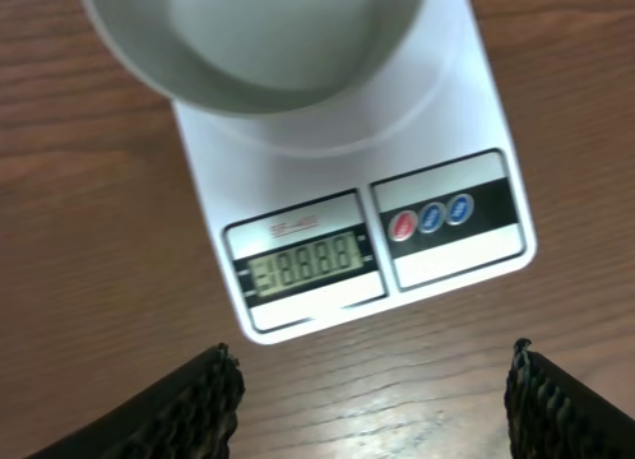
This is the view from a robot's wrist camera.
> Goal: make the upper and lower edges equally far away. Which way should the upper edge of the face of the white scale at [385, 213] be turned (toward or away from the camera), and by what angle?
turn it away from the camera by 2 degrees
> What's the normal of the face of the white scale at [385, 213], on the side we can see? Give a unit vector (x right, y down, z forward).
(-0.07, 0.07, -1.00)
